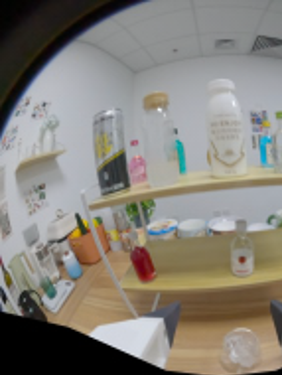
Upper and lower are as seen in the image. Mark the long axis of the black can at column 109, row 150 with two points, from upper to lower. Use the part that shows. column 107, row 110 and column 115, row 191
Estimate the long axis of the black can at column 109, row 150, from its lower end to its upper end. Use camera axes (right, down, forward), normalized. x=-0.21, y=-0.97, z=-0.13
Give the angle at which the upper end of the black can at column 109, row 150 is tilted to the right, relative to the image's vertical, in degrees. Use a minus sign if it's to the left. -6
